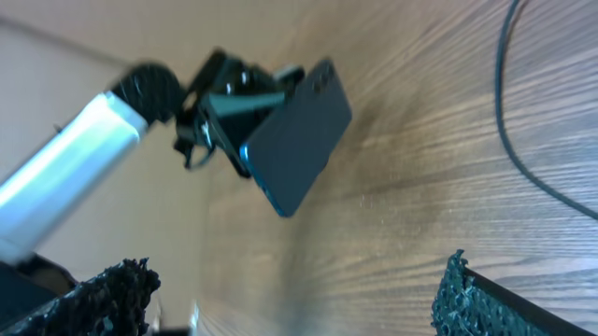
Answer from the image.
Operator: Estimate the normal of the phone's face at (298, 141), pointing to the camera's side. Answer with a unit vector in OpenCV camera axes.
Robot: [0.77, -0.04, -0.63]
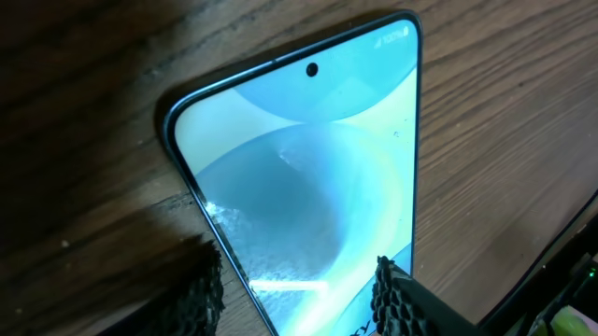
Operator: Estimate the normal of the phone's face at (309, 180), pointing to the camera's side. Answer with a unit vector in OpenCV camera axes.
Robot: [0.51, 0.41, -0.75]
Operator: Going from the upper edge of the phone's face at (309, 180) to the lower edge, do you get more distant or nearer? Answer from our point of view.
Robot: more distant
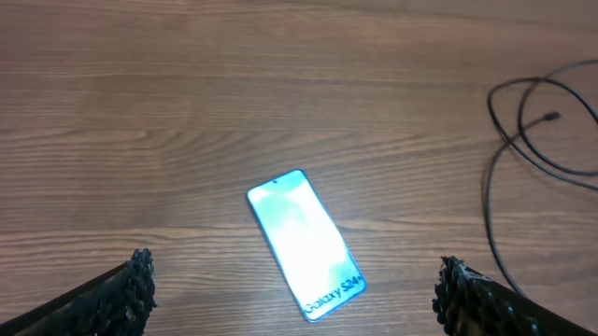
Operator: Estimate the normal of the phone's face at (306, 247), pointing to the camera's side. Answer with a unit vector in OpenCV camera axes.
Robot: [0.12, -0.40, -0.91]
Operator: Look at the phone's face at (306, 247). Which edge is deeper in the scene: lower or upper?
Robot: upper
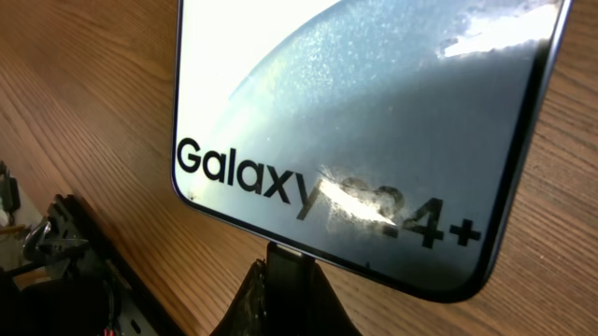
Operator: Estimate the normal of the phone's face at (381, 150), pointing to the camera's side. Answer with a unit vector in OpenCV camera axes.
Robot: [-0.39, 0.08, -0.92]
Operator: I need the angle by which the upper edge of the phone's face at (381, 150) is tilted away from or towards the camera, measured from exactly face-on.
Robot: towards by 2°
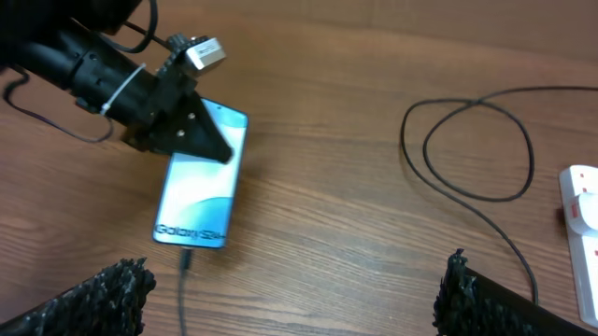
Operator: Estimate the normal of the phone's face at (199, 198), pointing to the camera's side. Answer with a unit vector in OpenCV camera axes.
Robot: [0.48, -0.16, -0.86]
